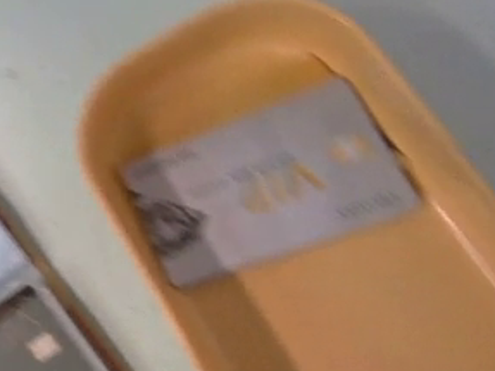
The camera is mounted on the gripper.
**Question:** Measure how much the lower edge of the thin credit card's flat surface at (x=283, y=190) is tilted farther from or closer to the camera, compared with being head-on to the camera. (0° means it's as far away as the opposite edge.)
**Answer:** Closer by 10 degrees

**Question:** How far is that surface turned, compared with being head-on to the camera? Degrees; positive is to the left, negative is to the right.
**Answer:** -3

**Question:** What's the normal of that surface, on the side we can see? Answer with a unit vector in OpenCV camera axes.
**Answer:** (0.01, -0.17, -0.98)

